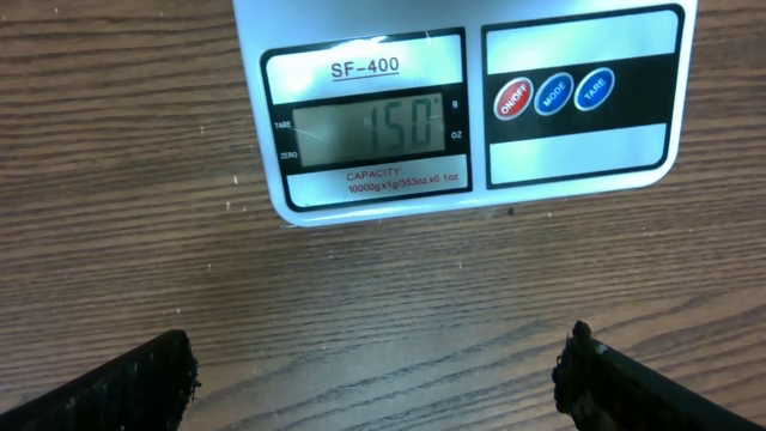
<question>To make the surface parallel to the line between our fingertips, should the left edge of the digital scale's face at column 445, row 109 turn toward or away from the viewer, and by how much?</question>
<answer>turn it away from the viewer by 3 degrees</answer>
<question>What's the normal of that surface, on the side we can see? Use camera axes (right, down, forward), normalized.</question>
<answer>x=0.04, y=0.30, z=-0.95</answer>
